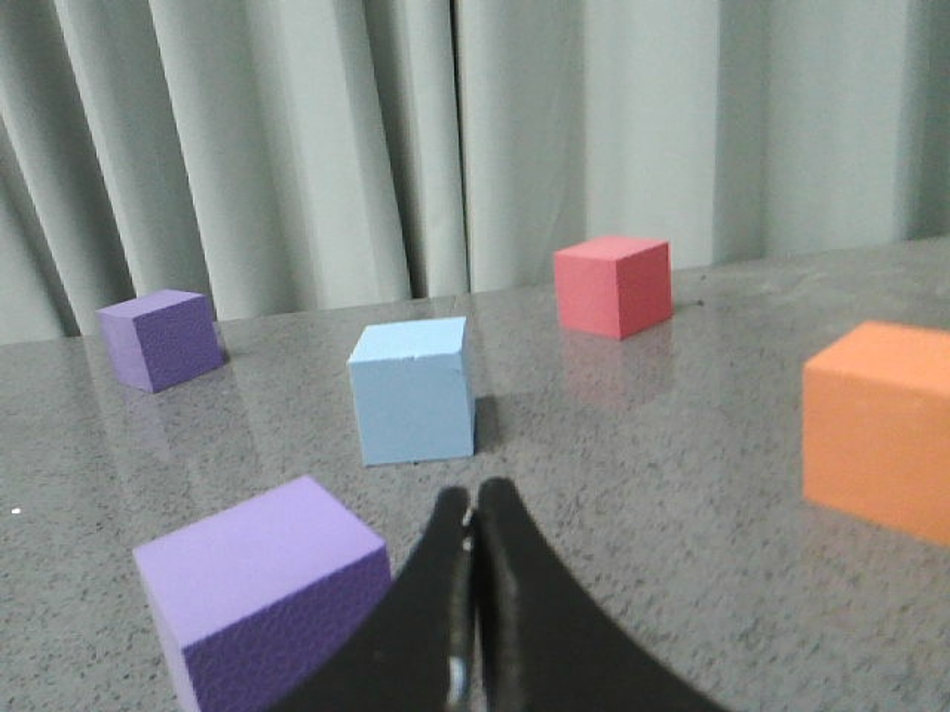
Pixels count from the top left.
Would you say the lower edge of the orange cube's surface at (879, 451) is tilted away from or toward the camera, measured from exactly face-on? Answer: away from the camera
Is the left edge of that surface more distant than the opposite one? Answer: yes
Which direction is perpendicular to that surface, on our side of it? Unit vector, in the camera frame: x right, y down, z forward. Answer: [-0.75, 0.33, -0.58]
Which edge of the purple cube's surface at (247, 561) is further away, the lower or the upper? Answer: the upper edge
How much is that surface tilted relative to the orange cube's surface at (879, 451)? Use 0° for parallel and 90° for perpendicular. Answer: 90°
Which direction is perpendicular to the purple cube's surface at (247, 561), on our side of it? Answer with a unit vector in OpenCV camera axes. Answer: [-0.12, -0.93, -0.36]
